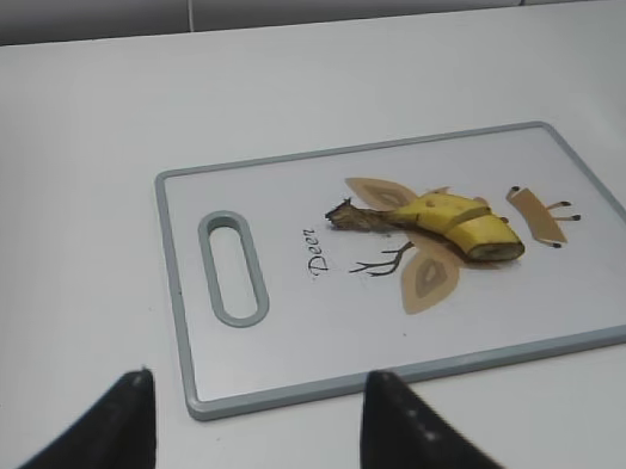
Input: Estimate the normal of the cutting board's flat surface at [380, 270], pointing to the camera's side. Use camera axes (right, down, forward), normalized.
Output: [0.09, -0.67, -0.73]
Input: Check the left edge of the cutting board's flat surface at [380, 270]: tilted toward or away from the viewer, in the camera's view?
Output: Toward the viewer.
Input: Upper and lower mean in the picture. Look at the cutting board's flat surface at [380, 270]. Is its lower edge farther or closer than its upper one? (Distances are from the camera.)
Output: Closer.
